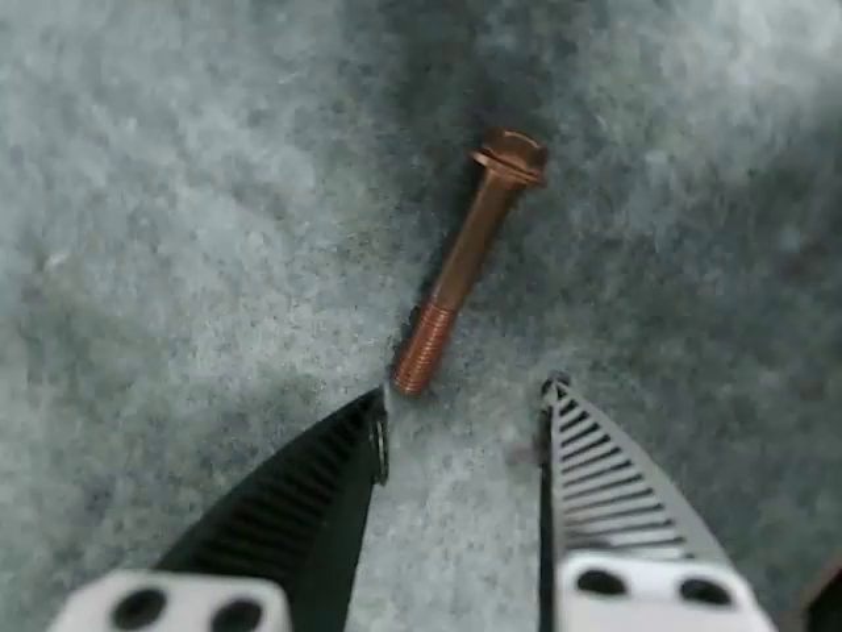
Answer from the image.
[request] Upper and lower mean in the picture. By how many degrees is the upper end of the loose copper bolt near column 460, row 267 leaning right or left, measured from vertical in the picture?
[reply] right by 25 degrees
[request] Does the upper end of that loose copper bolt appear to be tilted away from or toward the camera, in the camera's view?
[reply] toward the camera
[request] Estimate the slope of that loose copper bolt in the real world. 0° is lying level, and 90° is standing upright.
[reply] 3 degrees
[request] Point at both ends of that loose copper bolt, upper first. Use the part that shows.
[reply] column 522, row 134 and column 401, row 393
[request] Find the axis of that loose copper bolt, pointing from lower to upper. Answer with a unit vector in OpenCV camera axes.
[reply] x=0.39, y=-0.85, z=-0.37
